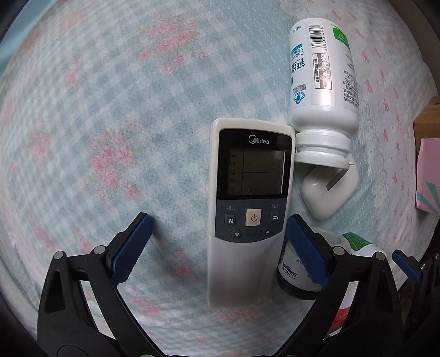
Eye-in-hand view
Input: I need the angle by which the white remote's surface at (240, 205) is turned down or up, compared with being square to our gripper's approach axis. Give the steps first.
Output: Normal (right, down, forward): (0.13, 0.15, -0.98)
Fingers: (-0.01, -0.32, 0.95)
Result: 10° up.
